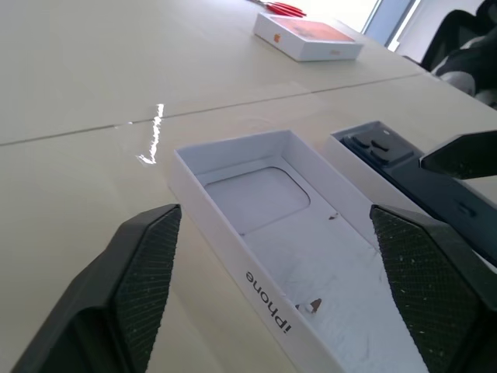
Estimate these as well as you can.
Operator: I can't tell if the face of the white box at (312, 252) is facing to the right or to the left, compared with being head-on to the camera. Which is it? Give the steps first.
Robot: Normal (right, down, forward): x=0.31, y=-0.71, z=-0.64
Result: Right.
